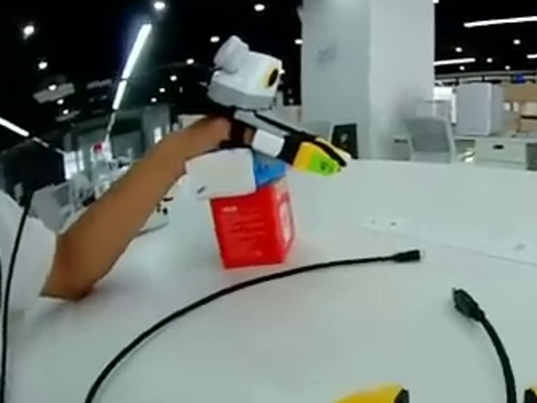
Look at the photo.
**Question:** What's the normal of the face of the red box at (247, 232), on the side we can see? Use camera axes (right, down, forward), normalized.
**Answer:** [-0.19, 0.25, -0.95]

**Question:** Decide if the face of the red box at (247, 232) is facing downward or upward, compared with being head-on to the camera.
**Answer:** Downward.

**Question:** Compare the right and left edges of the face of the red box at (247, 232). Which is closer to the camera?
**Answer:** The right edge.

